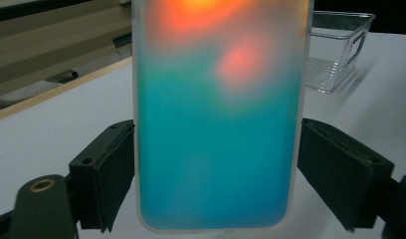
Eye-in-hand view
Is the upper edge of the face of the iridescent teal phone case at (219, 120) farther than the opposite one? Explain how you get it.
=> Normal (right, down, forward): [0.05, 0.18, -0.98]
Result: No
